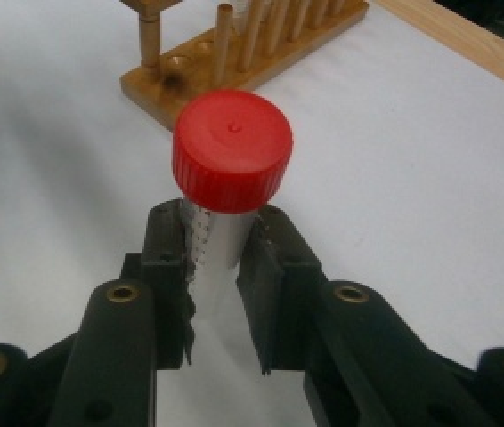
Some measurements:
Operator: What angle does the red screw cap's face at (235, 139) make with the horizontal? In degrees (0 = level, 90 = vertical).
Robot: 6°
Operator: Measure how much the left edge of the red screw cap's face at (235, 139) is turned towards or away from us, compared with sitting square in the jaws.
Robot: 1° towards
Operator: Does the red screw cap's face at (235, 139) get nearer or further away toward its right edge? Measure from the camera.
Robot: further away
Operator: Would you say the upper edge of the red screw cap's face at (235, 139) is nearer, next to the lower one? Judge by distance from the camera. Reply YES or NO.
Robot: NO
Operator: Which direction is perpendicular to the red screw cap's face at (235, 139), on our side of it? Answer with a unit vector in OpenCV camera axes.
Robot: [0.20, -0.47, -0.86]
